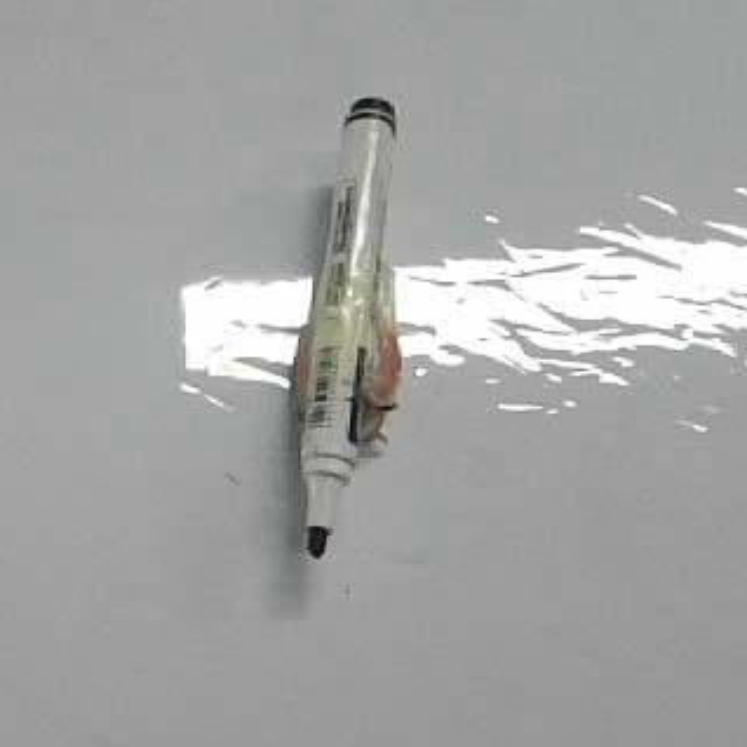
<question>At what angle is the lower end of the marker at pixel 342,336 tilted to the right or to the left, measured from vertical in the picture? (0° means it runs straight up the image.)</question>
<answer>To the left by 8°</answer>
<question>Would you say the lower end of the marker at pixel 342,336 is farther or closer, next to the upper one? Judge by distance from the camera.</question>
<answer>Closer</answer>
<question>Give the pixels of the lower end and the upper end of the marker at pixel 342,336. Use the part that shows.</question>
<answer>313,555 and 374,99</answer>
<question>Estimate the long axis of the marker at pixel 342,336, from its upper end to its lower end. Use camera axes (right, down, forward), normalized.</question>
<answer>x=-0.10, y=0.90, z=-0.42</answer>
